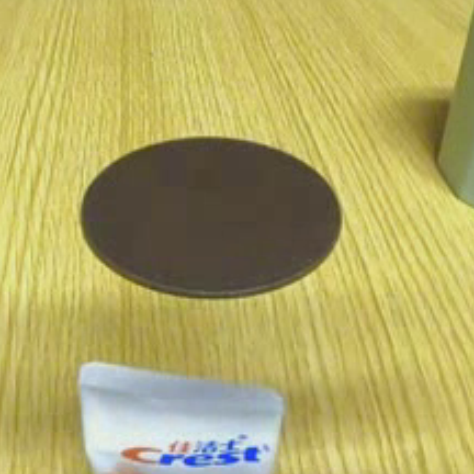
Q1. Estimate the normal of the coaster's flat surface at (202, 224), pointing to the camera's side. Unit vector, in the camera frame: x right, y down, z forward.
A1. (0.06, -0.71, -0.70)

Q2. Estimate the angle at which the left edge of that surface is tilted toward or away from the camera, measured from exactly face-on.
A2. 2° toward

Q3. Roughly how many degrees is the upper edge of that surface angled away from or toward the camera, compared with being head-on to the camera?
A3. 46° away

